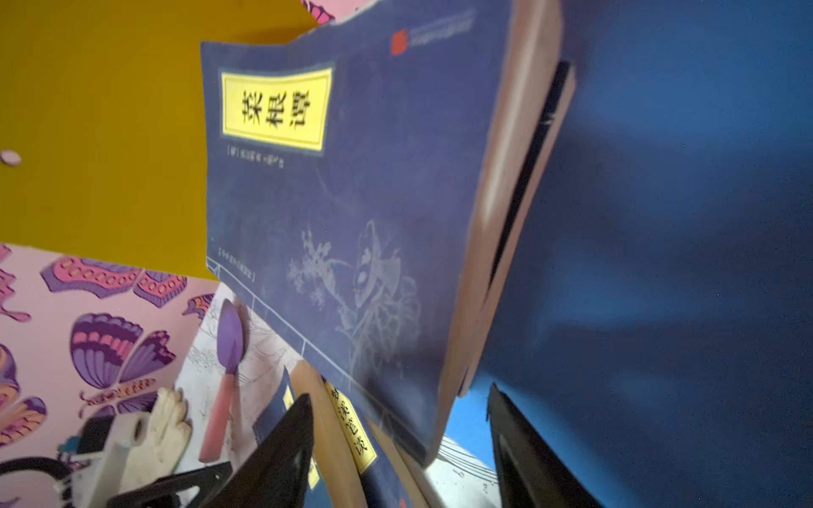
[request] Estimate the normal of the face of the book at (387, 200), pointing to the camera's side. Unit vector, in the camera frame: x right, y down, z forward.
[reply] [-0.63, 0.08, -0.77]
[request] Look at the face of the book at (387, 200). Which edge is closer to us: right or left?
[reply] the right edge
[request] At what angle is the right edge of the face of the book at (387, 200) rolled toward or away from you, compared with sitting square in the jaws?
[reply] toward me by 41°
